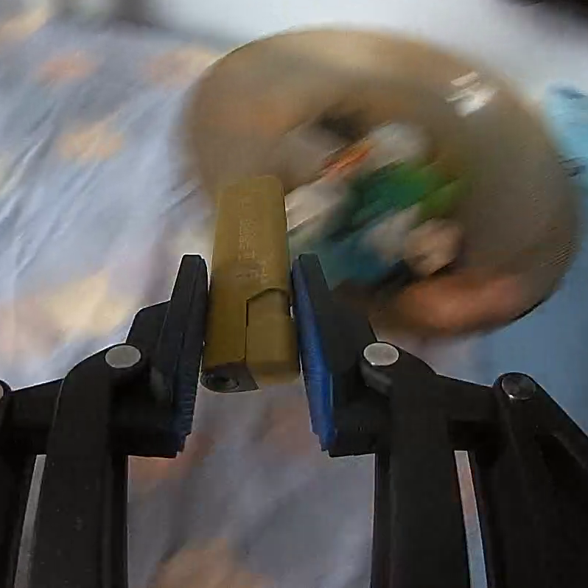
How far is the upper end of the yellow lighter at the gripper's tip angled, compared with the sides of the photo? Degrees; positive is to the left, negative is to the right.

-1

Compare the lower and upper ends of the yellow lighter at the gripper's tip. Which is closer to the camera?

The lower end.

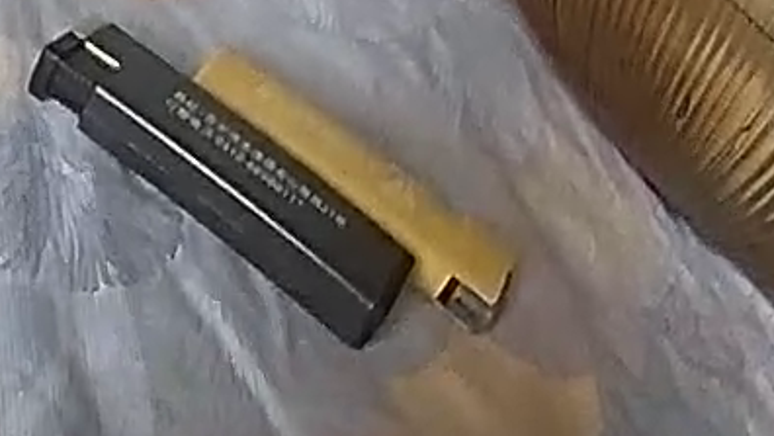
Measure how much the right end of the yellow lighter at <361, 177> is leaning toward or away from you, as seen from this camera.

Toward me by 2 degrees.

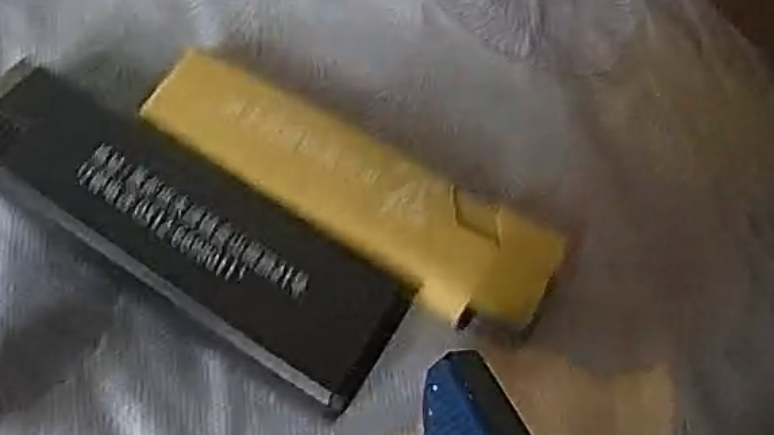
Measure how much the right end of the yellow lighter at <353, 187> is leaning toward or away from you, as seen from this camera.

Toward me by 6 degrees.

